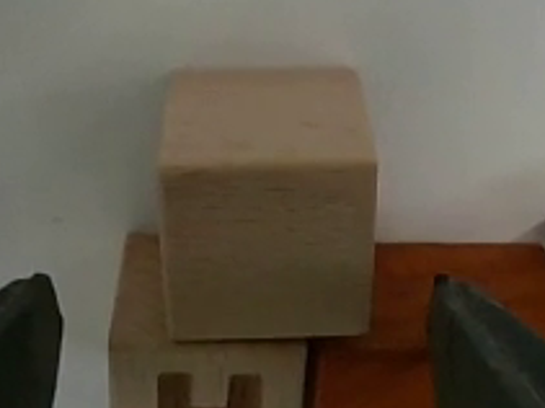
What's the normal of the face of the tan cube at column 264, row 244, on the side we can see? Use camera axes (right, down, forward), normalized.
[0.02, 0.51, -0.86]
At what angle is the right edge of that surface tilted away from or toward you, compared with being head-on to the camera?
1 degree away from me
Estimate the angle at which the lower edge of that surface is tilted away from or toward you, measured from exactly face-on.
33 degrees away from me
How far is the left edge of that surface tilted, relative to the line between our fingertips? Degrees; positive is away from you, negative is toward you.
-1
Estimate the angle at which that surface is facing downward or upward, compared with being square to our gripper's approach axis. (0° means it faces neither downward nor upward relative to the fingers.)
21 degrees upward
